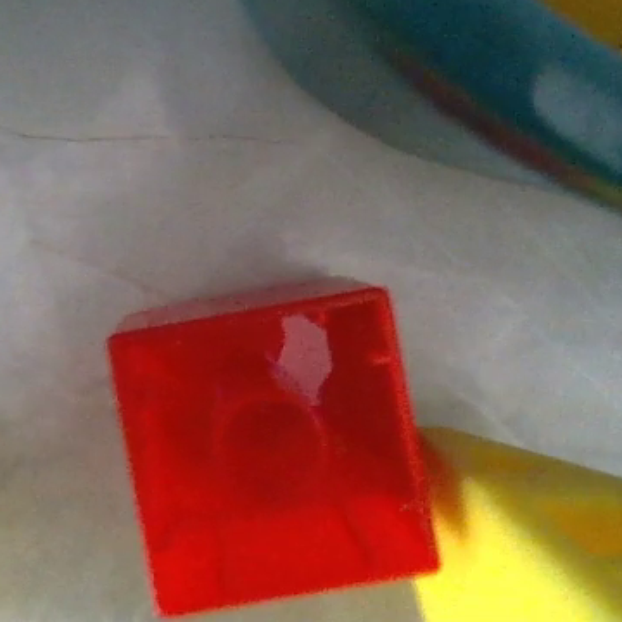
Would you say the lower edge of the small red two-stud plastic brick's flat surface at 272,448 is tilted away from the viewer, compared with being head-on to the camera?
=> yep
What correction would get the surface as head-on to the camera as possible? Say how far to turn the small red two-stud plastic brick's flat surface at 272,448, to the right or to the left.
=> turn it to the left by 7°
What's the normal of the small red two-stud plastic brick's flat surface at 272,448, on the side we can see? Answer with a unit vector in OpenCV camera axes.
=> (0.18, 0.12, -0.98)
